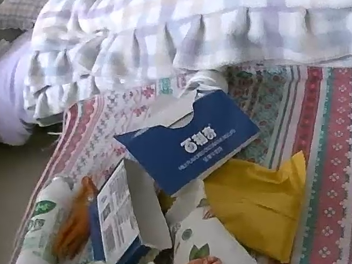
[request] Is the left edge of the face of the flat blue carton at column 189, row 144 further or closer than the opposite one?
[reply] closer
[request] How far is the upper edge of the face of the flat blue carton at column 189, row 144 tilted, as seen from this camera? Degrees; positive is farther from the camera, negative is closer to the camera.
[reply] 31
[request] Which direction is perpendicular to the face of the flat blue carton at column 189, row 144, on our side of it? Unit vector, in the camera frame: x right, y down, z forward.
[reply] x=0.13, y=-0.54, z=-0.83
